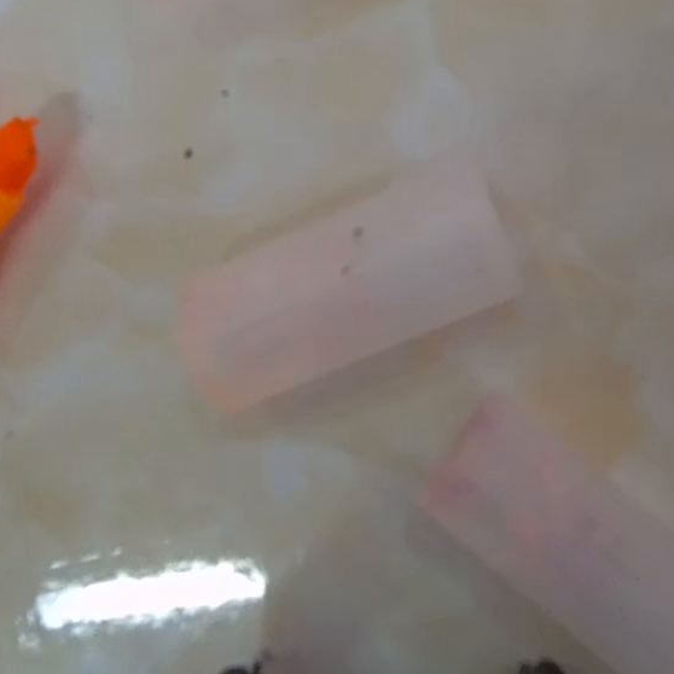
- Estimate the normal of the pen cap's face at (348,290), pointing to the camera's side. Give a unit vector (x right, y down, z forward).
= x=-0.19, y=0.16, z=-0.97
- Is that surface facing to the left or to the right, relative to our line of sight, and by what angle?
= Left by 10°
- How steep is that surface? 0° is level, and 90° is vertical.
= 0°
